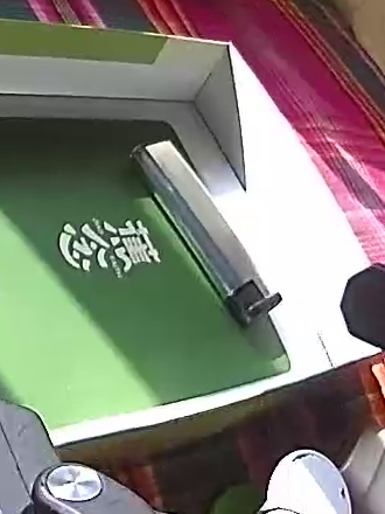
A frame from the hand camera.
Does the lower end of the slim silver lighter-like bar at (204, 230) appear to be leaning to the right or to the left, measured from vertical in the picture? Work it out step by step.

Ends: lower (260, 320); upper (144, 142)
Result: Right

